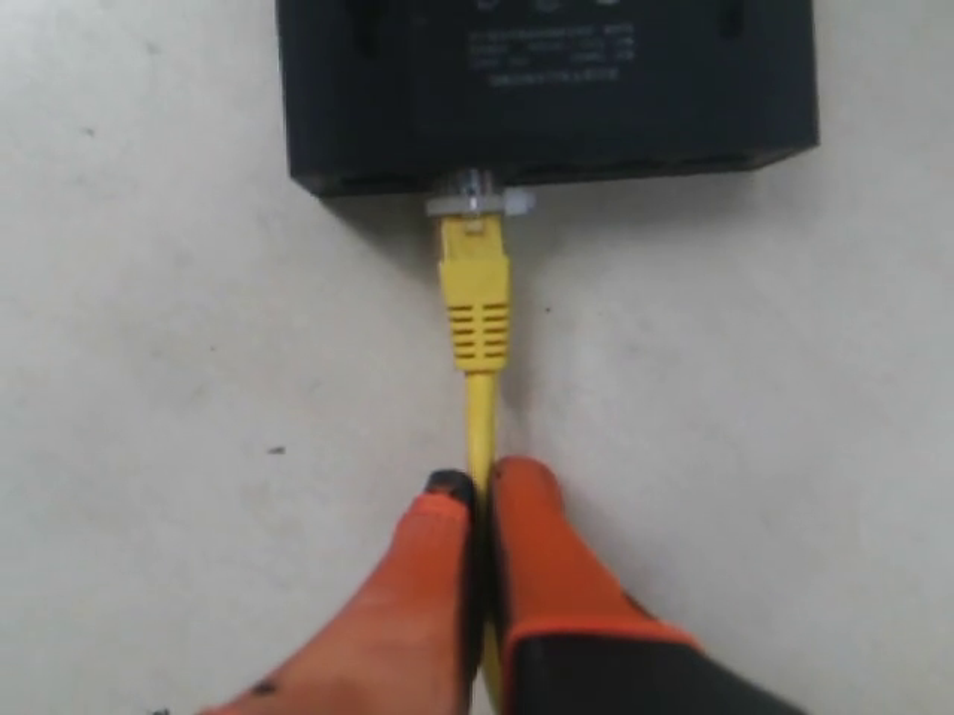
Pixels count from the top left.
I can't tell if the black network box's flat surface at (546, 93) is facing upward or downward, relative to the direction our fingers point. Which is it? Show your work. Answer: Normal (right, down, forward): x=0.09, y=0.08, z=-0.99
Fingers: x=-0.01, y=-0.39, z=0.92
Result: Up.
